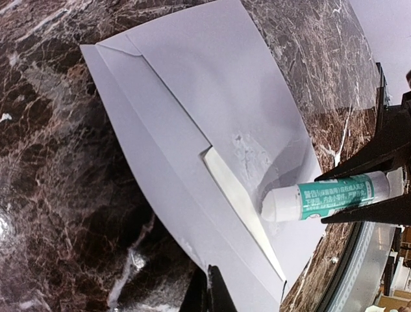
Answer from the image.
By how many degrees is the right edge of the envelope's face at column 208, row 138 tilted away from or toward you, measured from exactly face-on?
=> Away by 34°.
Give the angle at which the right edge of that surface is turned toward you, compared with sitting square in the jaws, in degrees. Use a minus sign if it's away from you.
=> -34
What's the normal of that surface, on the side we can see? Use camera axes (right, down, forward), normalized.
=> (0.55, -0.02, -0.83)
